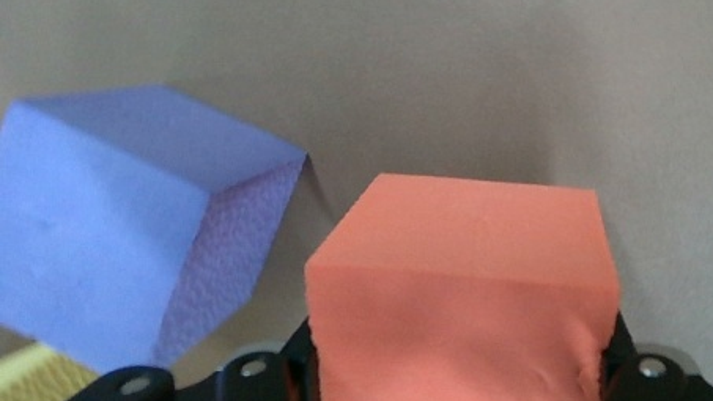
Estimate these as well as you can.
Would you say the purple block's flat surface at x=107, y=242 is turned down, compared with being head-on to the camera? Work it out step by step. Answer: Normal (right, down, forward): (-0.32, 0.26, -0.91)
Result: Yes.
